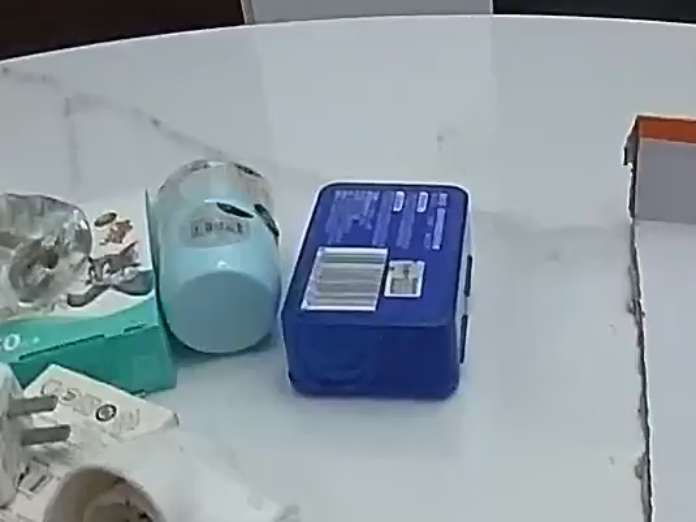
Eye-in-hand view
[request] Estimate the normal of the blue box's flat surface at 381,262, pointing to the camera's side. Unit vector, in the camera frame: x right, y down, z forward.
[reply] x=-0.09, y=-0.80, z=-0.59
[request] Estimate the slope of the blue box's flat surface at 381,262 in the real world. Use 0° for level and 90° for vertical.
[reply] 2 deg
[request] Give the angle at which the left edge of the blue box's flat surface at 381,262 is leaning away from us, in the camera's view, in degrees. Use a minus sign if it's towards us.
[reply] 7
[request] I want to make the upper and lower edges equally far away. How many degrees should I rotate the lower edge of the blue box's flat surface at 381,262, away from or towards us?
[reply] Turn it 54 deg away from us
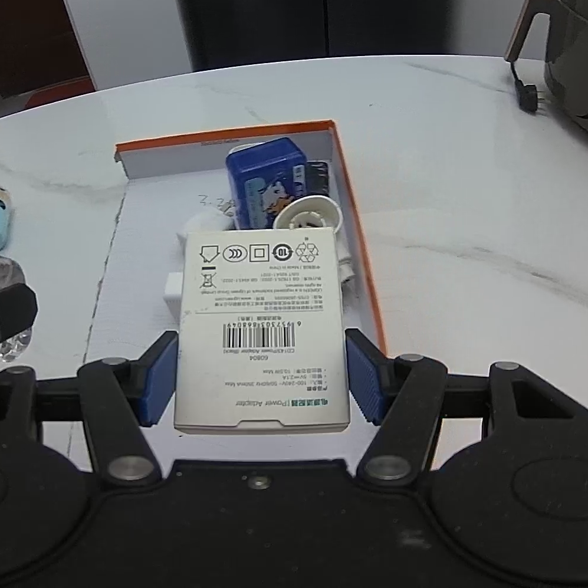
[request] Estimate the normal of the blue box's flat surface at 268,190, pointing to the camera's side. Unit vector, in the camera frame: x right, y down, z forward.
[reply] x=0.36, y=0.73, z=-0.58
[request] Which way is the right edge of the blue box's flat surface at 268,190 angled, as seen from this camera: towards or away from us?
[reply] Away
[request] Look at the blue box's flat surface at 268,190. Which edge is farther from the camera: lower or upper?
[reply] Lower
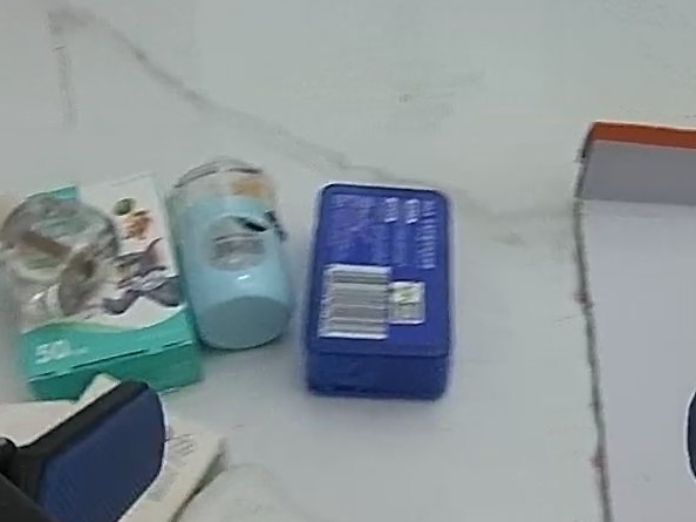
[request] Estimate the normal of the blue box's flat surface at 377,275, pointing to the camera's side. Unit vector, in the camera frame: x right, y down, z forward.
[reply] x=0.01, y=-0.61, z=-0.79
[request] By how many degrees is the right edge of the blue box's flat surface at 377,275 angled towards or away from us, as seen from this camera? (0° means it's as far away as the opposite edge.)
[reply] 2 deg away
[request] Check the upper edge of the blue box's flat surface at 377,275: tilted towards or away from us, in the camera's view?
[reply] Away
